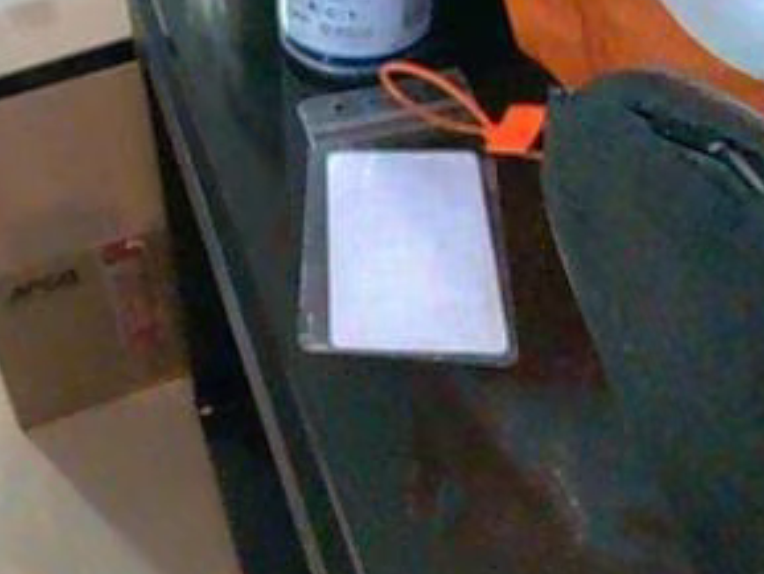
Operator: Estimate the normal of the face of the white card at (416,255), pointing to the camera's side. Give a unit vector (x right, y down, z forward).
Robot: [0.04, -0.58, -0.82]
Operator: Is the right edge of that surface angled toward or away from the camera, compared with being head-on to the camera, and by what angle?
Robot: 5 degrees away
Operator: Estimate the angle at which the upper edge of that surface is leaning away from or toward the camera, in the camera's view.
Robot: 37 degrees away
